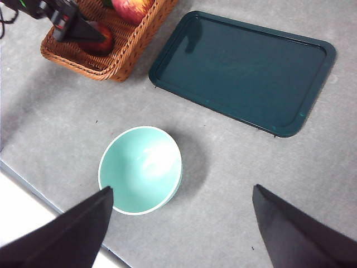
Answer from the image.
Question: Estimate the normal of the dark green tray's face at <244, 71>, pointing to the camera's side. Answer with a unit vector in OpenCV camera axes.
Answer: [-0.29, -0.34, -0.89]

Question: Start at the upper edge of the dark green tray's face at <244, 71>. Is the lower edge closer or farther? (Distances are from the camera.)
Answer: closer

